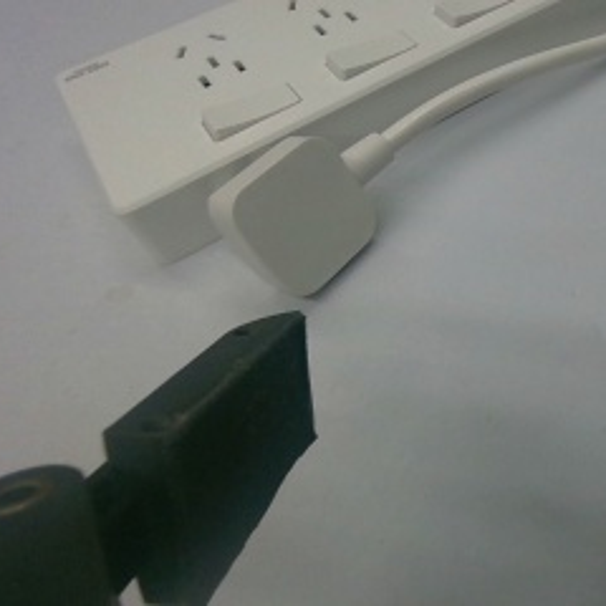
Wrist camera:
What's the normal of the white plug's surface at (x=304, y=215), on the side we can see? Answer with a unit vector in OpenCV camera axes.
(0.47, 0.22, -0.86)
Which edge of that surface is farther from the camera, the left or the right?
Right.
